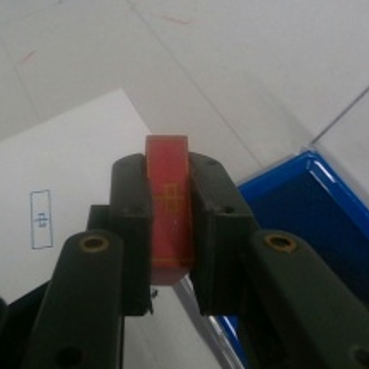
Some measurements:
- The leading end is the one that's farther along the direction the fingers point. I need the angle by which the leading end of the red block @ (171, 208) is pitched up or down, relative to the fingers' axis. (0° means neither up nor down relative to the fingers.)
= 46° up
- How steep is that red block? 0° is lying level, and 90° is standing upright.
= 3°
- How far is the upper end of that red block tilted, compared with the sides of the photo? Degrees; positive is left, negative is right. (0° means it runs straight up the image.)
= 3
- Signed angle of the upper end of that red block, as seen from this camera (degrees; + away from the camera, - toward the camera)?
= 20
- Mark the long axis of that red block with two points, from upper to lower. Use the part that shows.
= (167, 135) and (175, 284)
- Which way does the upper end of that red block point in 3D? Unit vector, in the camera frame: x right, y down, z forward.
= [-0.06, -0.92, 0.39]
